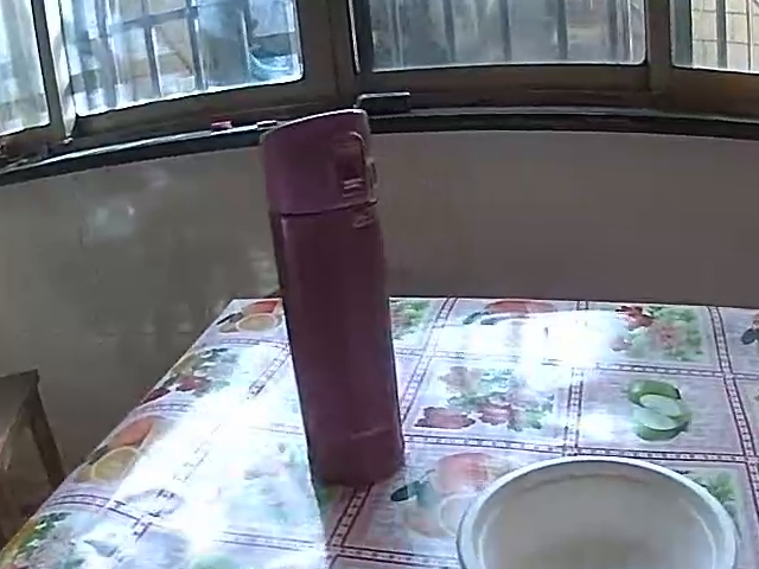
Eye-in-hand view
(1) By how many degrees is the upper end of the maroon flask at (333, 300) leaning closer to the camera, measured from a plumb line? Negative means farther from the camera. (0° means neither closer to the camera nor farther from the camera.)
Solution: 1
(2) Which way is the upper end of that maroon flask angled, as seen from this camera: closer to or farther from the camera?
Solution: Closer to the camera
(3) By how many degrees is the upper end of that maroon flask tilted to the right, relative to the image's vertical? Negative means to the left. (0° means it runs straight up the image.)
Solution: -8
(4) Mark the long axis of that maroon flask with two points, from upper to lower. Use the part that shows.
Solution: (308, 114) and (359, 486)
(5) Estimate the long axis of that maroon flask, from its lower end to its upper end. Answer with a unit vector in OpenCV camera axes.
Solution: x=-0.10, y=-0.93, z=-0.36
